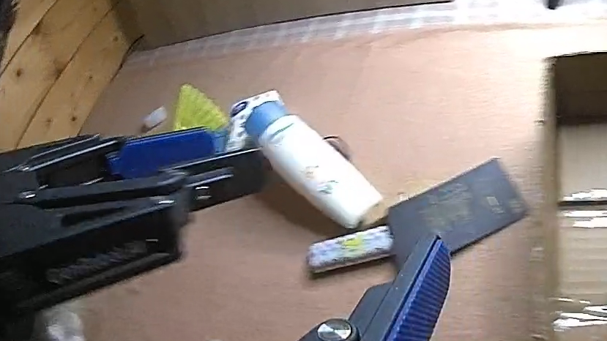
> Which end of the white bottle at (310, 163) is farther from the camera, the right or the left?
the left end
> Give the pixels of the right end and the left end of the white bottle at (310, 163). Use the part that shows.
(369, 216) and (254, 108)
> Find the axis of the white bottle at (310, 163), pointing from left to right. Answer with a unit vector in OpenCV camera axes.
(0.63, 0.57, -0.53)
